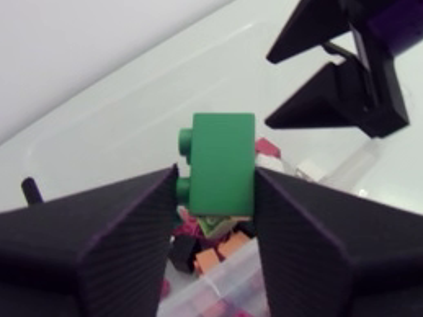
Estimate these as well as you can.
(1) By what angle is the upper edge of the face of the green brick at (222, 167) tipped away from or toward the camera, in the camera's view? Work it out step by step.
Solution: Normal (right, down, forward): [0.01, -0.09, -1.00]
Result: away by 4 degrees
